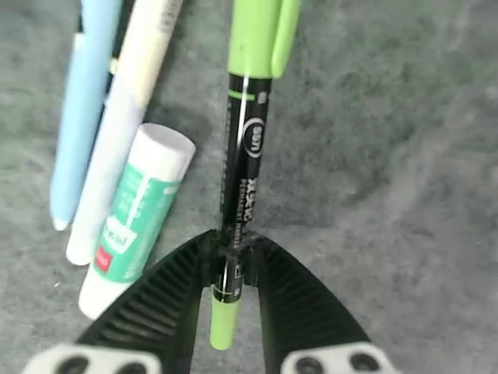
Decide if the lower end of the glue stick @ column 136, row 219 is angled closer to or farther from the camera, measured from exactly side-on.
Farther from the camera

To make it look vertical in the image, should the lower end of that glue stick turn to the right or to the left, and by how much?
Turn it 23 deg to the right

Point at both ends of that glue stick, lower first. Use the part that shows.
column 93, row 319 and column 174, row 130

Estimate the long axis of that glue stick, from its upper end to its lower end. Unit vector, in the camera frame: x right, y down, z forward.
x=-0.45, y=0.82, z=0.37

